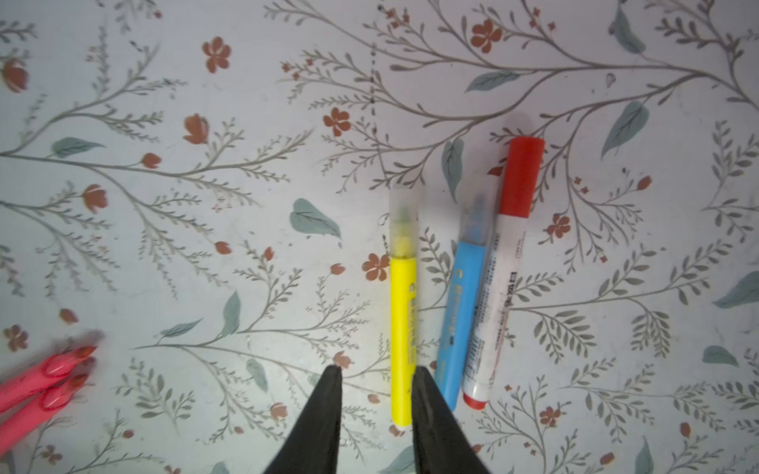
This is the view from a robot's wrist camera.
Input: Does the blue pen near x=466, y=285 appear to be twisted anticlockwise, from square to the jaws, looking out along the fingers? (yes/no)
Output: no
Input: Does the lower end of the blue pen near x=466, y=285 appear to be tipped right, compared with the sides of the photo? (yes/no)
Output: no
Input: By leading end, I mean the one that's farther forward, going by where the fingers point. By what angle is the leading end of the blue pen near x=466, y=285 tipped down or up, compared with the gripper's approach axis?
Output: up by 70 deg
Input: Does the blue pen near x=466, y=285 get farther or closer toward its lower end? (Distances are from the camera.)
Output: farther
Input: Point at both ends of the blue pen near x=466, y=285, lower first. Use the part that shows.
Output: x=441, y=406 and x=488, y=174
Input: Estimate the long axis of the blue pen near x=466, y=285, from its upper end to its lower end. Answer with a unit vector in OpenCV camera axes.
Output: x=-0.17, y=0.98, z=0.13
